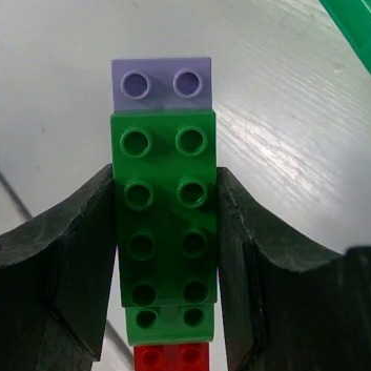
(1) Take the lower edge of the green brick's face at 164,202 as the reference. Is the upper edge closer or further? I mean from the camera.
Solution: Closer
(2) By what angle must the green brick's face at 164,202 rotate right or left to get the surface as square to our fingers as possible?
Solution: Turn it 1° left
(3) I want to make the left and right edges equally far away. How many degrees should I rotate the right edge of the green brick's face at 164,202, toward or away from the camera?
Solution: Turn it 3° away from the camera
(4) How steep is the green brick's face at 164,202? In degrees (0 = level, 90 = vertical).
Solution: 36°
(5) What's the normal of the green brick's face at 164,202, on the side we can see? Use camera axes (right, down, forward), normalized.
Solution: (0.00, 0.24, -0.97)
